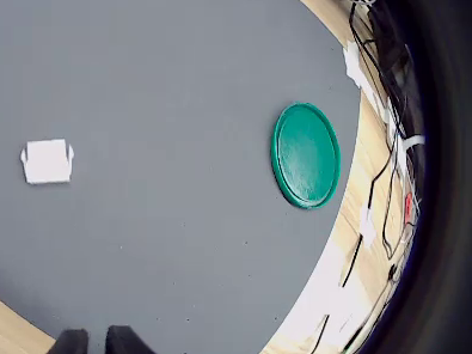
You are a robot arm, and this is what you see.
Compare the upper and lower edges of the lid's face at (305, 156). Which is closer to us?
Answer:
Lower.
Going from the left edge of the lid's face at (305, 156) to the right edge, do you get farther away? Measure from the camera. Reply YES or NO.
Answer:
YES
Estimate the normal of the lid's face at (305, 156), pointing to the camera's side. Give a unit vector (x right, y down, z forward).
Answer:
(0.42, -0.16, -0.89)
